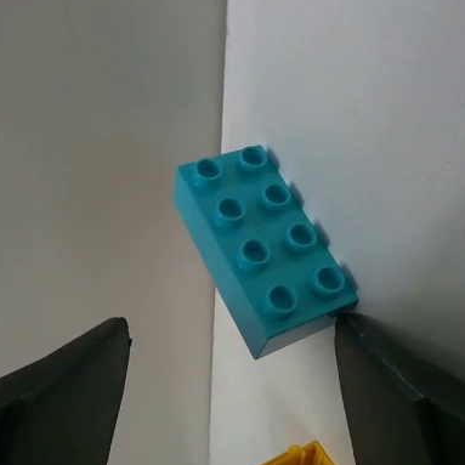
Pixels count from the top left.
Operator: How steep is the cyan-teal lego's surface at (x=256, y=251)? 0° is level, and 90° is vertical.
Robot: 89 degrees
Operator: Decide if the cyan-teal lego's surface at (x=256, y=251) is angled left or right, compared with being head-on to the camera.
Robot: right
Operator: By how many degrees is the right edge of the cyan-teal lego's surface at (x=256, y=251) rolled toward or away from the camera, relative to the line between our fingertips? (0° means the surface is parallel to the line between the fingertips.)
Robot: 10 degrees away
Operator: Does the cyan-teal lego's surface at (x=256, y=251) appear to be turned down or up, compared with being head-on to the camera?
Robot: up
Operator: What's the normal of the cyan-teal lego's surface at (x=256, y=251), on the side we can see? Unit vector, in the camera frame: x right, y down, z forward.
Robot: x=0.13, y=-0.53, z=-0.84
